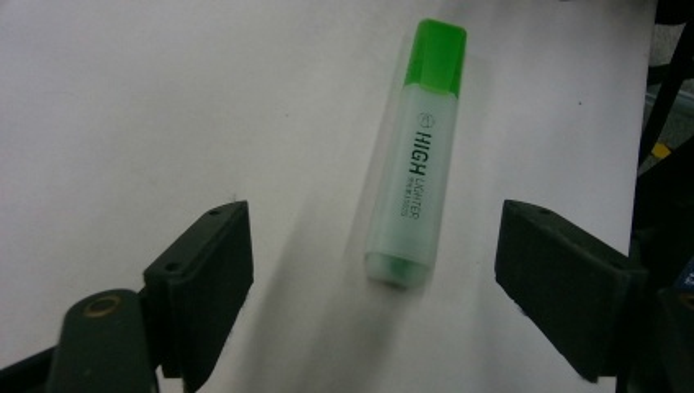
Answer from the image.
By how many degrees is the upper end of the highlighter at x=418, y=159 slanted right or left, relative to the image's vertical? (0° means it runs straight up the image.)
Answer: 11° right.
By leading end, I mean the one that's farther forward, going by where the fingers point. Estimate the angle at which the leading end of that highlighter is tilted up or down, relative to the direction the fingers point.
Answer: 51° up.
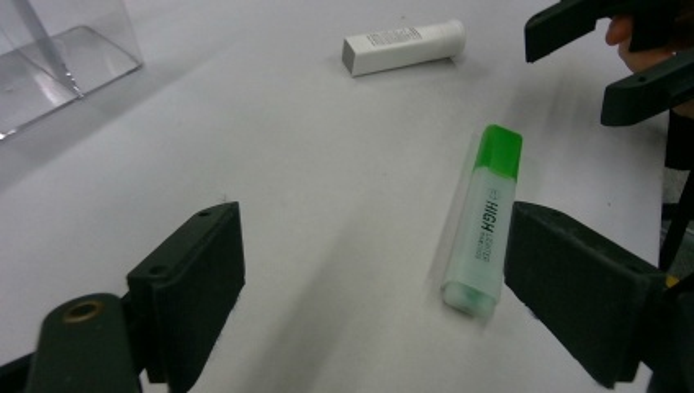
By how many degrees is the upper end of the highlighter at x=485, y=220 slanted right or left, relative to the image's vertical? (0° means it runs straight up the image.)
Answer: 10° right.
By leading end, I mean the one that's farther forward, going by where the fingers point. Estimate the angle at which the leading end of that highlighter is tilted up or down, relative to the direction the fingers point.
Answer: 35° up.
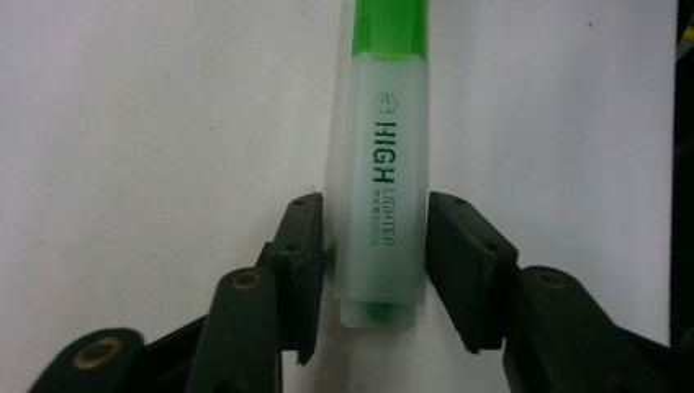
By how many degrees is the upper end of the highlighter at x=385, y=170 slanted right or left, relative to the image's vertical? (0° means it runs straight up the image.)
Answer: 3° right.
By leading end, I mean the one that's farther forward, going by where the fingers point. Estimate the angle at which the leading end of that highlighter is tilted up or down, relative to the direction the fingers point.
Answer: 60° up.
